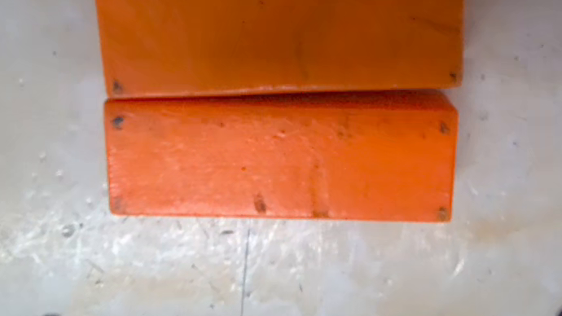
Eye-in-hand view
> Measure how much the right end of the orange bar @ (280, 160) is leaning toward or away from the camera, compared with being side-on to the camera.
Toward the camera by 1 degree
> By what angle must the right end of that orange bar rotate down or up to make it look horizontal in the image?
Turn it up by 2 degrees
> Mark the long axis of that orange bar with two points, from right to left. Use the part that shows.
(458, 166) and (101, 154)
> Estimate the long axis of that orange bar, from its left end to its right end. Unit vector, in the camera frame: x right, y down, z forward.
x=1.00, y=0.03, z=-0.02
